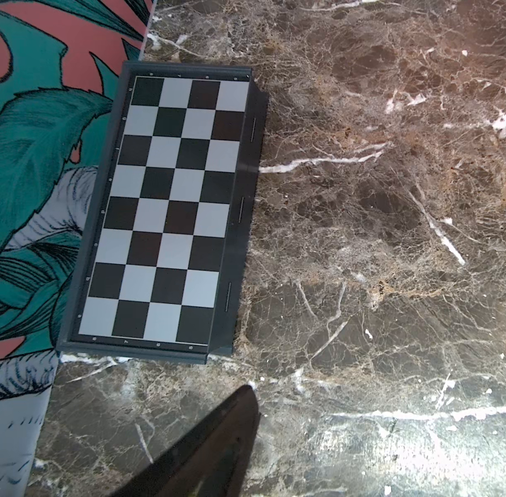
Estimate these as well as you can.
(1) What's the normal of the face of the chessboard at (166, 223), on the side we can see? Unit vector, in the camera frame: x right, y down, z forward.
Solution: x=-0.46, y=-0.14, z=-0.88
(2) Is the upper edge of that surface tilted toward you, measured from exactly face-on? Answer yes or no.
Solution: no
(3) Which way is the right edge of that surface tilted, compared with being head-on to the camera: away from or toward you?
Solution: toward me
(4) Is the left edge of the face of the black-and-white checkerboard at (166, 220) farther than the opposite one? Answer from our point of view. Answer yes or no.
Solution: yes
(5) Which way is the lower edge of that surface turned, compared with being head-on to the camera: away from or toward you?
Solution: toward me
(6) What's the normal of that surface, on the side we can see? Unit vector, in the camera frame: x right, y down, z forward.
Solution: x=-0.46, y=-0.14, z=-0.88
